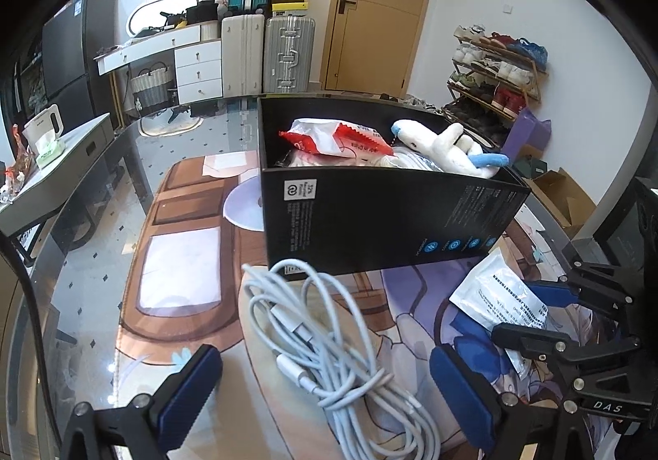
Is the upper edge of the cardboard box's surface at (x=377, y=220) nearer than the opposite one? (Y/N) Y
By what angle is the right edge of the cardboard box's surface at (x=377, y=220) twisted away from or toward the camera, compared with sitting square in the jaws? 13 degrees away
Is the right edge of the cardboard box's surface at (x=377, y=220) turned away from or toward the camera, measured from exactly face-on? away
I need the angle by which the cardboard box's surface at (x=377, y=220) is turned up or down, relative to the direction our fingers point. 39 degrees down
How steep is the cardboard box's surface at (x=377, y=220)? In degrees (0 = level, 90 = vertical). 89 degrees
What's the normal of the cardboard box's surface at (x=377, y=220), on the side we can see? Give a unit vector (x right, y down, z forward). [0.24, 0.68, -0.69]
